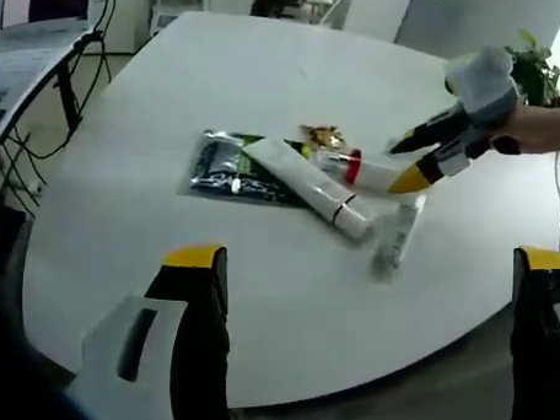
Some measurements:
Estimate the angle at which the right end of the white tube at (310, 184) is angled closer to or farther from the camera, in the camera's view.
30° closer to the camera.
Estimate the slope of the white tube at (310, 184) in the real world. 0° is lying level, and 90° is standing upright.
4°.
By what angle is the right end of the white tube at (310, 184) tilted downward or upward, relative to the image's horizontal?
39° downward.
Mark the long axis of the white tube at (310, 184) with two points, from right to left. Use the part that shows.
(370, 230) and (254, 135)
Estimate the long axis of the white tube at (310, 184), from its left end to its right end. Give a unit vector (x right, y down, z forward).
(0.63, 0.61, -0.48)
